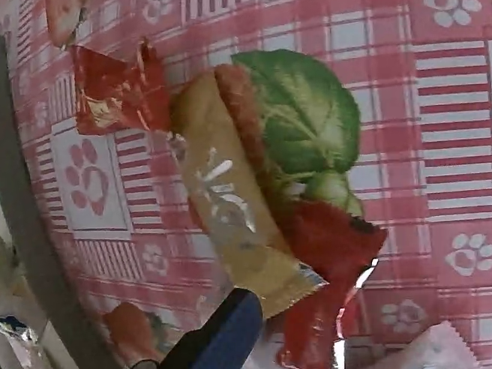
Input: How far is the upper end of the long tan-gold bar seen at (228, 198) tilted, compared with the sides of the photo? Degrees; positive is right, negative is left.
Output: -23
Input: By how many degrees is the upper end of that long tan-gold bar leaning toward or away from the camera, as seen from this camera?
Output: away from the camera by 8°
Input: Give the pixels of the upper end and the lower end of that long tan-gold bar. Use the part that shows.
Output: (186, 80) and (283, 311)
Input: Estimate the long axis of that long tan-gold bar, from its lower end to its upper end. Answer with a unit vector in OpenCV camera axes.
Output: [-0.40, -0.91, 0.14]
